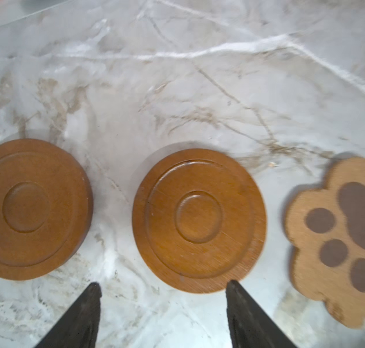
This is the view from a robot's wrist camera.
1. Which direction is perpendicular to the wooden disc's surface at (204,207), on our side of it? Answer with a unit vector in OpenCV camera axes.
x=0.09, y=-0.08, z=-0.99
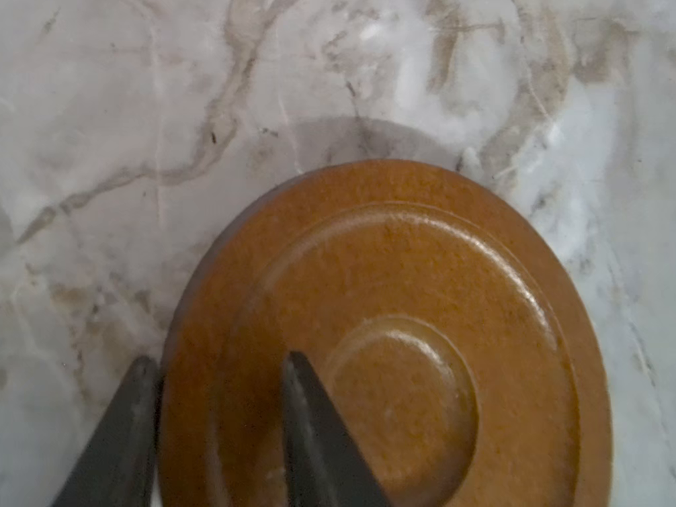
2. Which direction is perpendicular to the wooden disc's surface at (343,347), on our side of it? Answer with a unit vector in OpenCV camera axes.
x=0.41, y=0.11, z=-0.90
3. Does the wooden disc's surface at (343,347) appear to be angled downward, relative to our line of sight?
yes
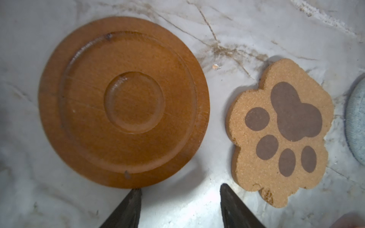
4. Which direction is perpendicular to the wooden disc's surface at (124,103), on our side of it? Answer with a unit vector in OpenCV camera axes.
x=0.25, y=0.00, z=-0.97
